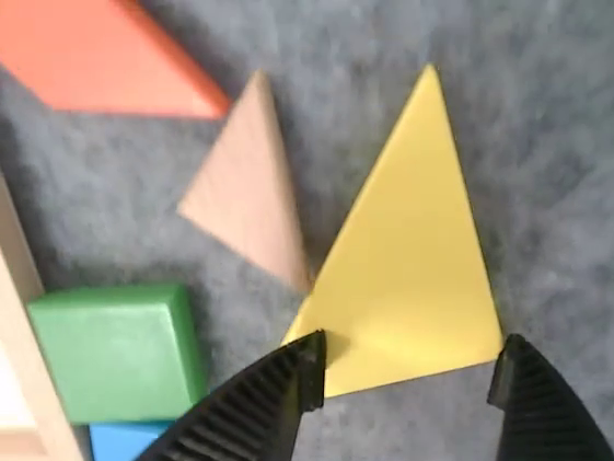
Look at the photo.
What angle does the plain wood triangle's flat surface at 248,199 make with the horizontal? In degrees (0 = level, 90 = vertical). 1°
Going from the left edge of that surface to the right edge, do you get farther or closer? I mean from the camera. Closer
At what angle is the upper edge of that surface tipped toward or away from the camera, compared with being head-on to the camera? Toward the camera by 21°
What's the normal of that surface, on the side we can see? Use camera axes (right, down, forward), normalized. x=-0.13, y=0.40, z=-0.91
